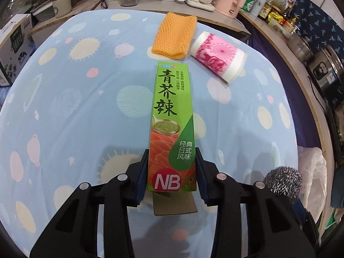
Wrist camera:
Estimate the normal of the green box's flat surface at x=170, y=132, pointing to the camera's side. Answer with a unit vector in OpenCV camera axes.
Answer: x=0.14, y=-0.42, z=-0.90
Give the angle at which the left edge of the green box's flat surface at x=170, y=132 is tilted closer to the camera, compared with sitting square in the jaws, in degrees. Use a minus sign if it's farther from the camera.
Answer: 7
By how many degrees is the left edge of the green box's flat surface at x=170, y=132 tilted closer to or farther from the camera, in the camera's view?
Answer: Closer by 8 degrees.
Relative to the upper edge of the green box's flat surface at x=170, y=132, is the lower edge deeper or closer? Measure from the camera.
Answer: Closer.
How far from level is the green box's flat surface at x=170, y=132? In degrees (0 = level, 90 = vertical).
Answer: 8 degrees.
